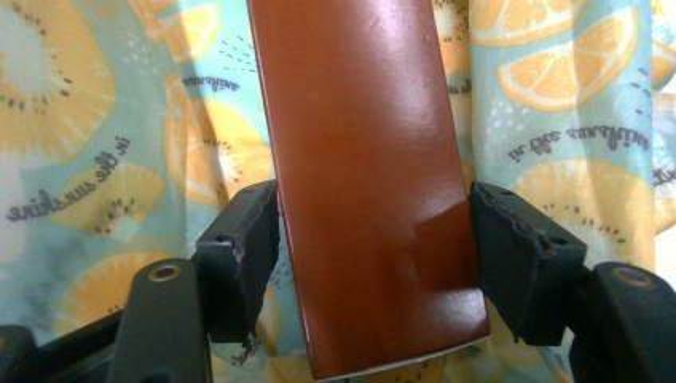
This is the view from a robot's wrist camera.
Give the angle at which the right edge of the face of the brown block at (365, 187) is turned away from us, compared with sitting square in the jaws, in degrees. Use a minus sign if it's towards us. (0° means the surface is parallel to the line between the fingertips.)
0
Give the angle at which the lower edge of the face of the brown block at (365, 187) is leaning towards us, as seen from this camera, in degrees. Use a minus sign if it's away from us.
3
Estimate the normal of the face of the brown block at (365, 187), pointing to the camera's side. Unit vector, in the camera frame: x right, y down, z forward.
x=0.01, y=-0.04, z=-1.00
